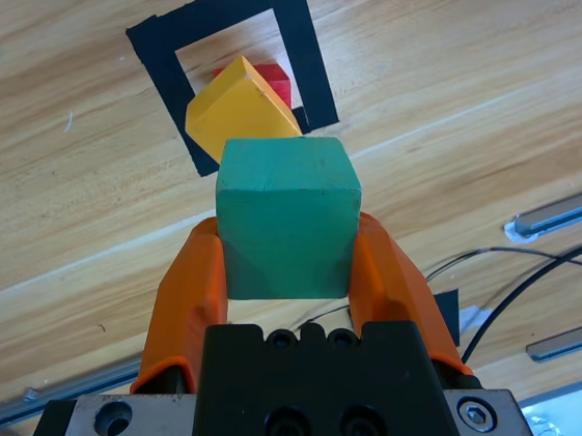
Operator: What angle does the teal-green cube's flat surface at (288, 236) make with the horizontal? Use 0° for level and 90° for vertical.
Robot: 9 degrees
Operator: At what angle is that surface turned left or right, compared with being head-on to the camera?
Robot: right by 3 degrees
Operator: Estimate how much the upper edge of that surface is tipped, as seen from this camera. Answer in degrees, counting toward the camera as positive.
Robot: 33
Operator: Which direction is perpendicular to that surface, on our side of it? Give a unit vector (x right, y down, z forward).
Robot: x=0.04, y=0.51, z=-0.86
